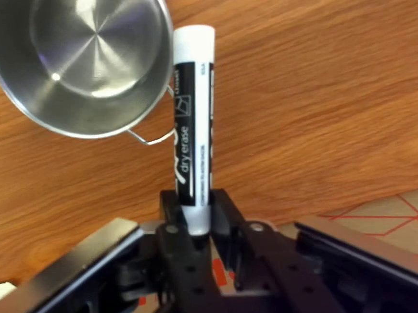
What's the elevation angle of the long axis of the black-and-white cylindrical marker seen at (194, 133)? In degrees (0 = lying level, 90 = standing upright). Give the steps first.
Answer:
Ends: lower (191, 235); upper (196, 25)
Axis, upper to lower (right, down, forward): (-0.03, 0.99, 0.17)
Up: (0.14, 0.40, -0.90)
Result: 14 deg.
